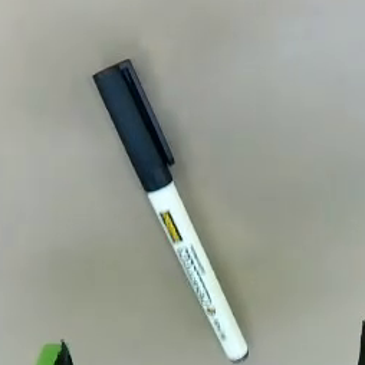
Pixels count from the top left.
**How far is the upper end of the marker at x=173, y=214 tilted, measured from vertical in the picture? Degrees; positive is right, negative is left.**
-24

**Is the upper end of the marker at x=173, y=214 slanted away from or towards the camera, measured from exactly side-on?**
towards

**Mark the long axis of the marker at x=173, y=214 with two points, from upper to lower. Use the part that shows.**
x=109, y=67 and x=239, y=361

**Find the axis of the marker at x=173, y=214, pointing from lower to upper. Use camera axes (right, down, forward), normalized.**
(-0.37, -0.88, -0.30)

